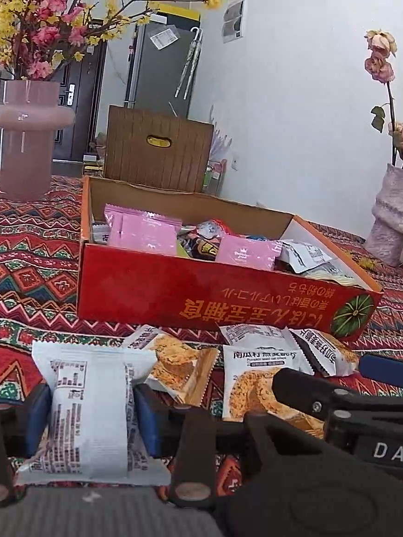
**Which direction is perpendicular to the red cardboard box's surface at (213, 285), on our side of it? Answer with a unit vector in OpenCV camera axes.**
x=0.25, y=0.52, z=-0.82

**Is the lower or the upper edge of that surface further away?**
The lower edge.

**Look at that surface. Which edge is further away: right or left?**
The right edge.

